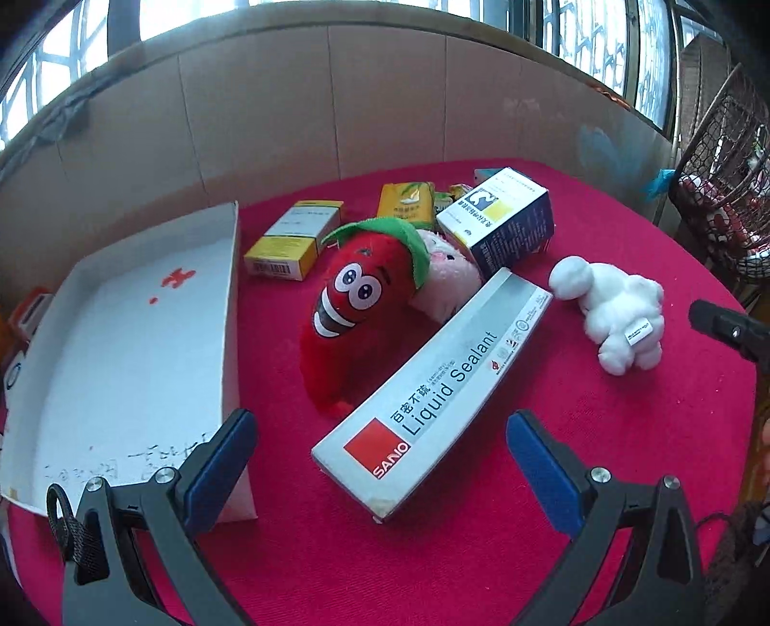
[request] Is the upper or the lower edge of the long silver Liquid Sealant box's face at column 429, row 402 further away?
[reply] The upper edge.
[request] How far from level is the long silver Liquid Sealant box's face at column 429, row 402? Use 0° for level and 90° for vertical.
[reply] 2 deg.
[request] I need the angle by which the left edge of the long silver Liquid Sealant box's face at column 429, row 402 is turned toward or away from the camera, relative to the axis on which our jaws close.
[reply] 0 deg.
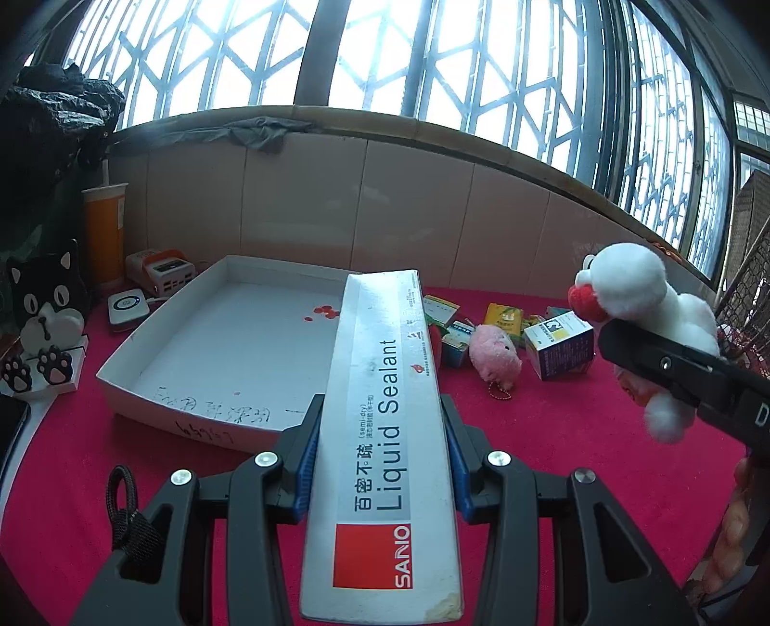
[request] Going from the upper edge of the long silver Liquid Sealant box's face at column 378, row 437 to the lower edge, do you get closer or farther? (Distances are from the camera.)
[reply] Closer.
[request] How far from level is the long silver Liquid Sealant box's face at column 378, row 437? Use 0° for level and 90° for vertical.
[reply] 17 deg.
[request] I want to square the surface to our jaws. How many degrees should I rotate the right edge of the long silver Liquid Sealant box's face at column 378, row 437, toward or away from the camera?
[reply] Turn it 5 deg away from the camera.
